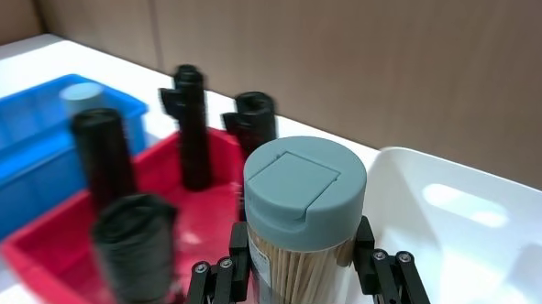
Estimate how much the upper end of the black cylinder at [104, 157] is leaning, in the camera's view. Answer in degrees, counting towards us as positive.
31
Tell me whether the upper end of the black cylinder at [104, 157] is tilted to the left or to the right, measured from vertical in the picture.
left
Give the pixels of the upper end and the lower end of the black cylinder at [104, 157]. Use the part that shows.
[90, 109] and [117, 204]
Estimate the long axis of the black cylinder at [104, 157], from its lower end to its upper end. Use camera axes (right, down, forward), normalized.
(-0.01, -0.83, -0.56)
